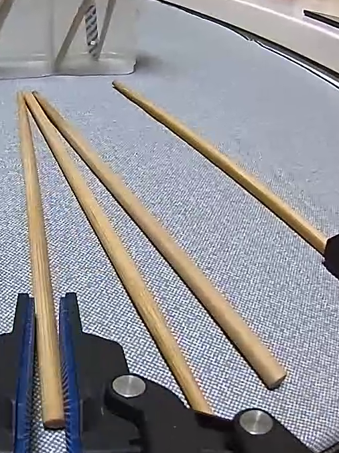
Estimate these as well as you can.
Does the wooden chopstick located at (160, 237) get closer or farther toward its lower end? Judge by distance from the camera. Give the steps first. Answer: Ends: lower (279, 384); upper (31, 94)
Axis, upper to lower (right, down, forward): (0.54, 0.58, -0.61)
Result: Closer.
